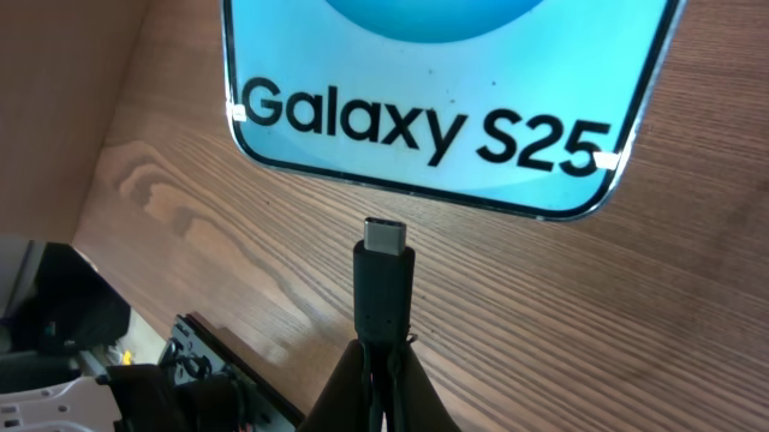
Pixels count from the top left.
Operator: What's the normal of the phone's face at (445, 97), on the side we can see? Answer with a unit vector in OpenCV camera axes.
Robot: [-0.30, 0.32, -0.90]
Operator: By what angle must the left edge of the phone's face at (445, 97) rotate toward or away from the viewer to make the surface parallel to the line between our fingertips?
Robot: Turn it toward the viewer by 18 degrees
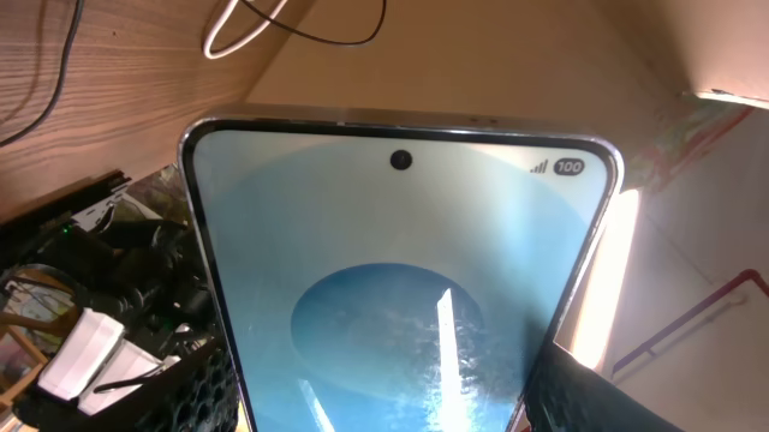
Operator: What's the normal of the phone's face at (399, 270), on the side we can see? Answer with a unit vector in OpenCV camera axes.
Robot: [-0.03, 0.50, -0.86]
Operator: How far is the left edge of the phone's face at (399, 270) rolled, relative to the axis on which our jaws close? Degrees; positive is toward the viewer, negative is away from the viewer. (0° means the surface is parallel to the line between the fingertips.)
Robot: -1
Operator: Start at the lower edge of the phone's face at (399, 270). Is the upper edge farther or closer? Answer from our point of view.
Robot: Closer
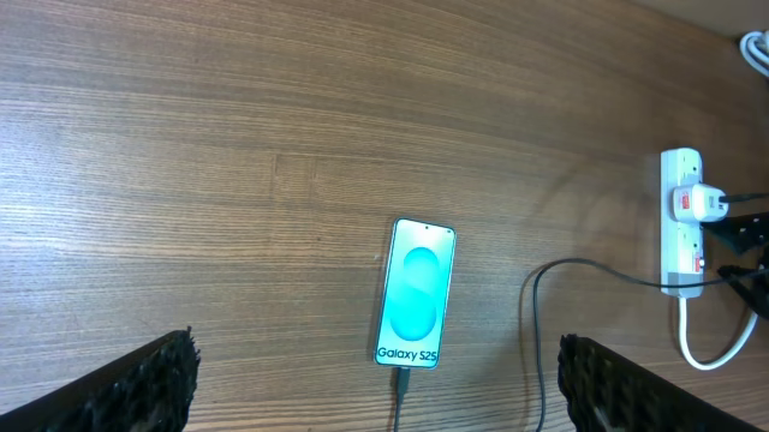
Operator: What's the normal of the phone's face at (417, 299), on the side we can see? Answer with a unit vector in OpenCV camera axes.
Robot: [0.33, -0.07, -0.94]
